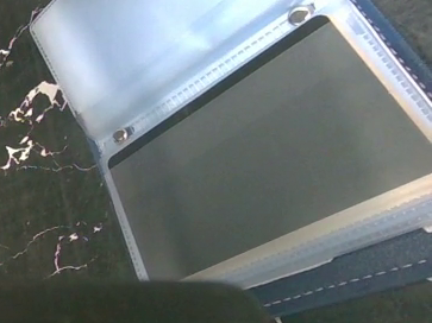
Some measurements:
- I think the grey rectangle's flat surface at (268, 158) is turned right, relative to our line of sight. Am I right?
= No.
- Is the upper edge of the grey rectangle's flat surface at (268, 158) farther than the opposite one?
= Yes.
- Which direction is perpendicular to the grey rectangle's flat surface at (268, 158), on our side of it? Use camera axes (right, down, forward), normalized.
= [-0.49, -0.16, -0.86]
